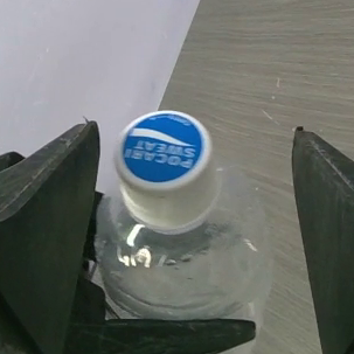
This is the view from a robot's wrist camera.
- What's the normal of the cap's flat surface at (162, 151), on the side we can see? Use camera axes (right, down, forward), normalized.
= [-0.08, -0.37, -0.93]
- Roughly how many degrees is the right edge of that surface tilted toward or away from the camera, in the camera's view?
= 6° toward
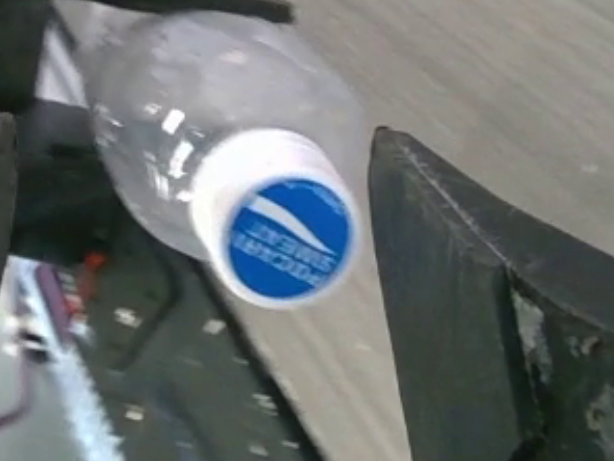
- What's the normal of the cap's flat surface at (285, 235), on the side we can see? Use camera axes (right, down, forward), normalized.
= [0.22, 0.36, -0.91]
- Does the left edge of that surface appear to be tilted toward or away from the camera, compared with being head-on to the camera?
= Toward
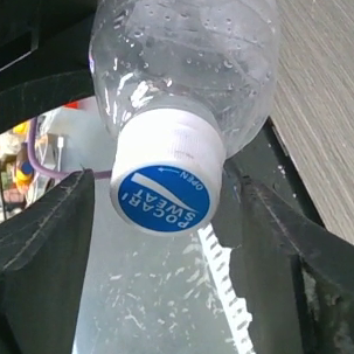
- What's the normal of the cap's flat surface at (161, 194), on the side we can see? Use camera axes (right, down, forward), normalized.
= [-0.10, 0.65, -0.75]
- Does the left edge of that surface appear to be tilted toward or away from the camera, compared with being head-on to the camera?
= Away
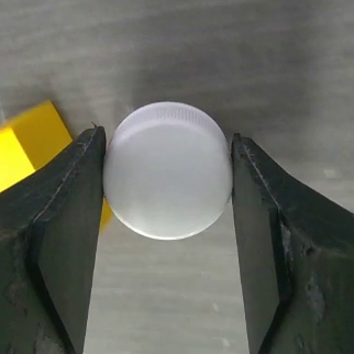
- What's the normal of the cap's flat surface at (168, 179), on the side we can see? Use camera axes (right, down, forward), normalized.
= [-0.04, 0.33, -0.94]
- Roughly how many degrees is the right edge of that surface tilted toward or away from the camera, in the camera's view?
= 4° toward
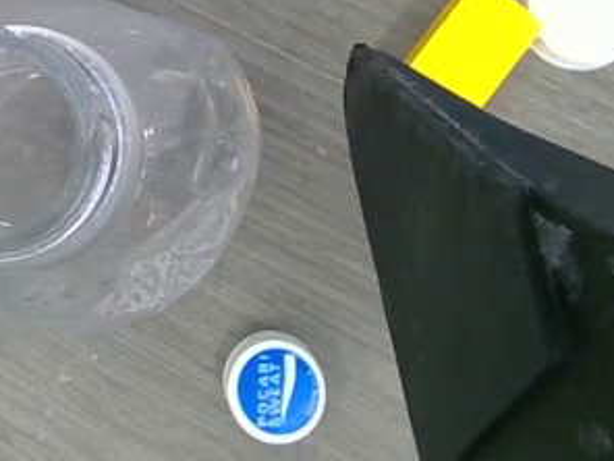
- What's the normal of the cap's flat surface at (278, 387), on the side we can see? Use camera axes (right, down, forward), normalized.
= [0.12, -0.01, -0.99]
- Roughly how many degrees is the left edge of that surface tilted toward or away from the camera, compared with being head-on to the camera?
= 5° toward
